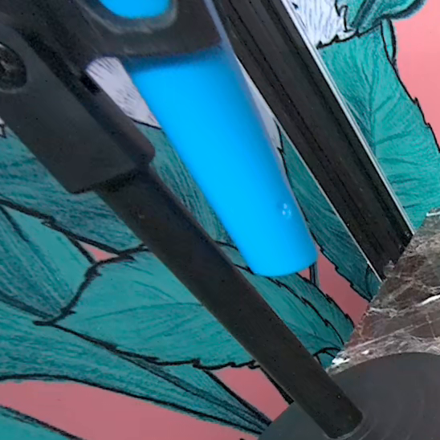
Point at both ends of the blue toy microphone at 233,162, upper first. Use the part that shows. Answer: 158,25 and 293,273
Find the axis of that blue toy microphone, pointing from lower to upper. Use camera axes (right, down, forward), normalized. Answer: x=-0.37, y=-0.82, z=-0.43
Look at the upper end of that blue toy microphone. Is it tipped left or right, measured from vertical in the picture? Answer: left
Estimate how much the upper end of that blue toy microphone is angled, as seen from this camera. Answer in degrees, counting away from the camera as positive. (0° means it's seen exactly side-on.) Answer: -23
